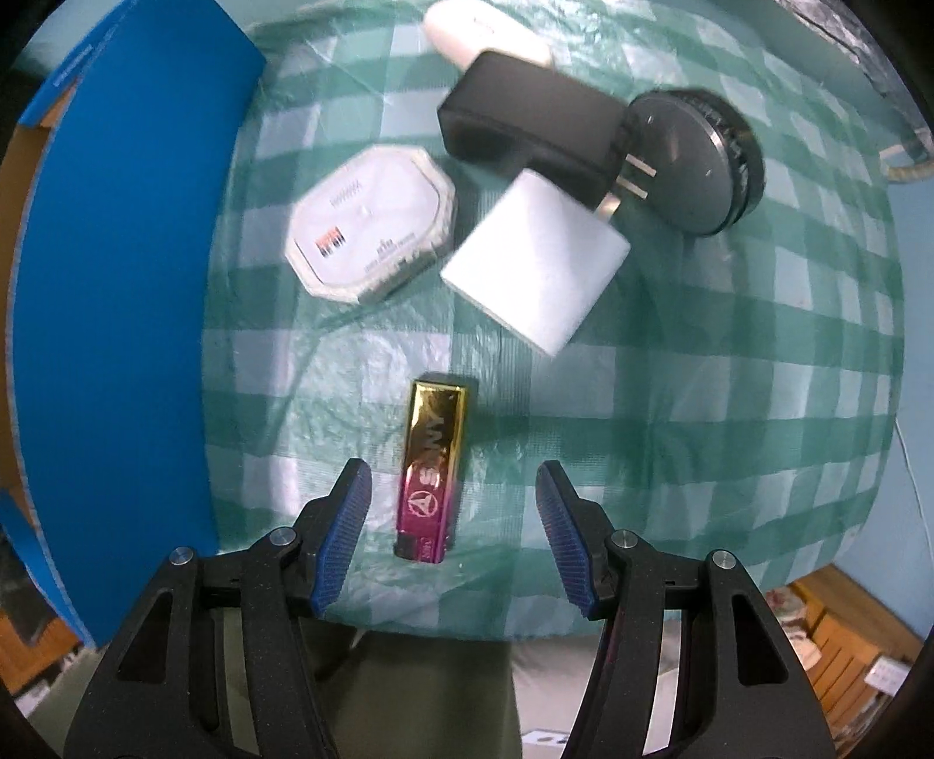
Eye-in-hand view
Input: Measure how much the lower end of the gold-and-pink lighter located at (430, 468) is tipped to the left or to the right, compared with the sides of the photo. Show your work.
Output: Ends: lower (421, 563); upper (439, 374)
Result: 5 degrees left
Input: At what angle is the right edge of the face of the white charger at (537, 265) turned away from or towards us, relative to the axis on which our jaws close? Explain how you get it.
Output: Normal (right, down, forward): (-0.05, 0.09, -0.99)
Line between the fingertips: (1.00, 0.00, 0.04)
Result: 5 degrees towards
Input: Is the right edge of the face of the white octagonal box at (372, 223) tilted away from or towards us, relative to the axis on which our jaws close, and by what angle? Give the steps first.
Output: Normal (right, down, forward): (-0.05, 0.10, -0.99)
Line between the fingertips: (1.00, 0.00, 0.04)
Result: 5 degrees towards
